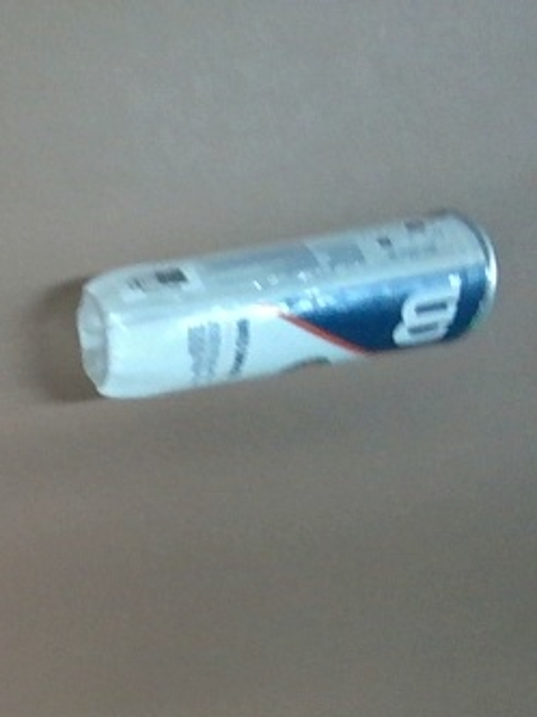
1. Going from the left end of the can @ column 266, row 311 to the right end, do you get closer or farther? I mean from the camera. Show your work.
Ends: right column 495, row 270; left column 79, row 344
Axis, left to right (right, down, forward): x=0.89, y=-0.13, z=0.44
Result: Farther
